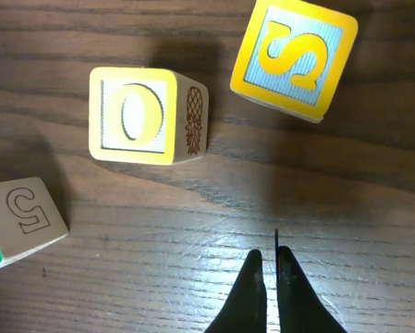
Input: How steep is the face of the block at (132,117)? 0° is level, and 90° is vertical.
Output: 2 degrees.
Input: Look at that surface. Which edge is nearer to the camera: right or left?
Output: The right edge.
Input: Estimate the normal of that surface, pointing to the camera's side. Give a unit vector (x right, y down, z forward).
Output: (-0.33, 0.13, -0.93)
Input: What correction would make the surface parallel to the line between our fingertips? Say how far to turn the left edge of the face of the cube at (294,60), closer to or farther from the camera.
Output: Turn it 7 degrees closer to the camera.
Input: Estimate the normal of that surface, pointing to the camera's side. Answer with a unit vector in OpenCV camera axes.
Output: (-0.31, 0.11, -0.94)
